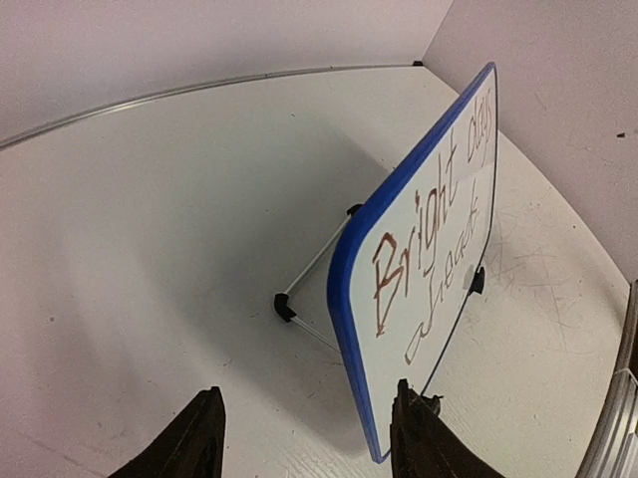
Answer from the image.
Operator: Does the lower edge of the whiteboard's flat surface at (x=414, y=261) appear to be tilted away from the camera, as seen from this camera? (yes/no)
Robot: Yes.
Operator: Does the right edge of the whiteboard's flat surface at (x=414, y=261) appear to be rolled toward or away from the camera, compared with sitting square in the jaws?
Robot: Away from the camera.
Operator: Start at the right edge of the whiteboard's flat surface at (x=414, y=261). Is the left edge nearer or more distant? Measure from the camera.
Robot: Nearer.
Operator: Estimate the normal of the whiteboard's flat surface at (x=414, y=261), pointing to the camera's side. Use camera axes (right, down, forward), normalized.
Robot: (0.80, 0.20, -0.56)
